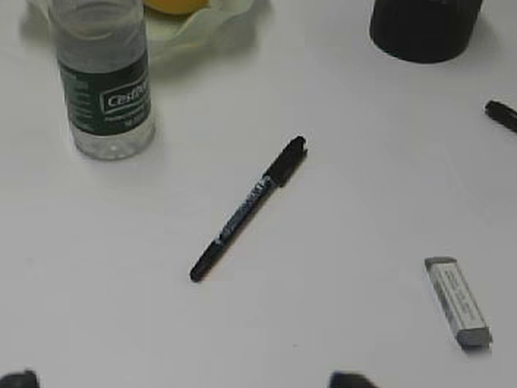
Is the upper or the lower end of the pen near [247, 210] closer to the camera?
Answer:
The lower end.
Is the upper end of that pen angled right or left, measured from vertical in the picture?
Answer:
Right.
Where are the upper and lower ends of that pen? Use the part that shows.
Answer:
[305, 139] and [190, 279]
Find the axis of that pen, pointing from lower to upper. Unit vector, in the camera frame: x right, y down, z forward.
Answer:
x=0.50, y=-0.62, z=0.61
